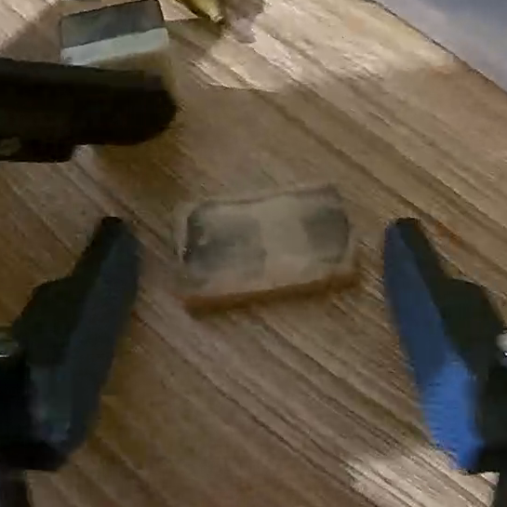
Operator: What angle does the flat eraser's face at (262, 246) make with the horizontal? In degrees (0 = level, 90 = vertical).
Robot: 3 degrees
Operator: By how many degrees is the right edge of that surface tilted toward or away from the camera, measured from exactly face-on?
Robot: Away by 4 degrees
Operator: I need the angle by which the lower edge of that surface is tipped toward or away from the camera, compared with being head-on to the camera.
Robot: Toward by 17 degrees
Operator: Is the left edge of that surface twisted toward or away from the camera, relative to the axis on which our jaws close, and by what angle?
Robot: Toward by 3 degrees
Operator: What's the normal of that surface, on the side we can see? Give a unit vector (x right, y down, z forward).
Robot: (0.05, -0.28, -0.96)
